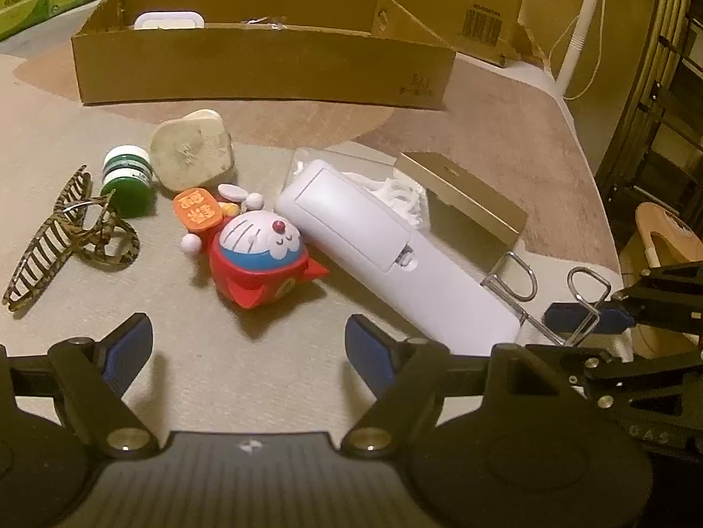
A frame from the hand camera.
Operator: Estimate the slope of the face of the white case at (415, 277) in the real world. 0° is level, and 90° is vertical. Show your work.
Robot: Normal (right, down, forward): [0.11, -0.01, -0.99]
Up: [0.24, -0.62, -0.74]
Result: 39°
